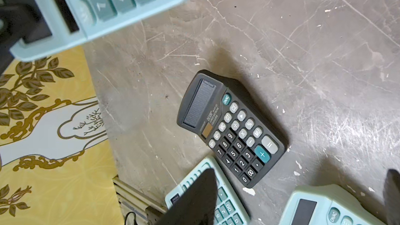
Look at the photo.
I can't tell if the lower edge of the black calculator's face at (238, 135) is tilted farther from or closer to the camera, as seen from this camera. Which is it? Farther from the camera.
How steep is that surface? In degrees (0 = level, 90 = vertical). 8 degrees.
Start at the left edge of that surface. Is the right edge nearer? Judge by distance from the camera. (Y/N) Y
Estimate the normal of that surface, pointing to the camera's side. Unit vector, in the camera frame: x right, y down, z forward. (-0.70, 0.46, -0.54)
